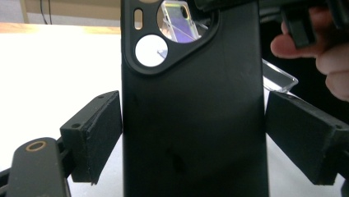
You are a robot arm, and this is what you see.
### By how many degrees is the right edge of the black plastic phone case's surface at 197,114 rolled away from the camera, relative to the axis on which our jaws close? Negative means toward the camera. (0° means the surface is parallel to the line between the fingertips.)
-1

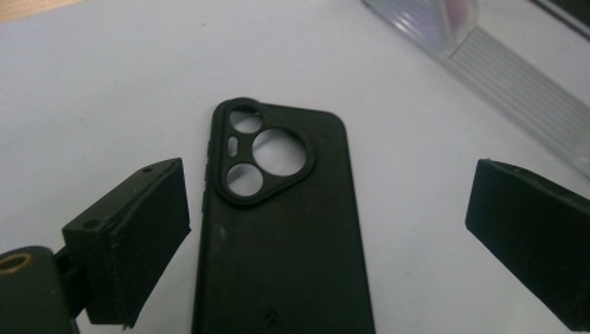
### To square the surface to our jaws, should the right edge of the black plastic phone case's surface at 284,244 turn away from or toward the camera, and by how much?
turn it 15 degrees toward the camera

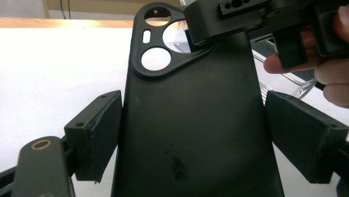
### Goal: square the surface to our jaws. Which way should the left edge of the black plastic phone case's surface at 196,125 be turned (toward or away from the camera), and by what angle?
turn it 2 degrees toward the camera

